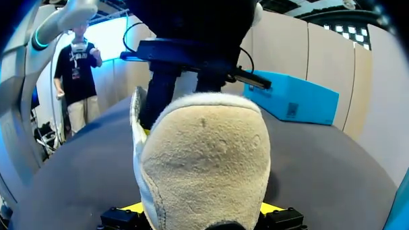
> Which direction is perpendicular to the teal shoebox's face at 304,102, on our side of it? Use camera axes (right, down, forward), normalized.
[0.09, 0.32, -0.94]
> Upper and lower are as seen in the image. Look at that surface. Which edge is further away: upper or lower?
Lower.
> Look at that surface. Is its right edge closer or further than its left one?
Further.
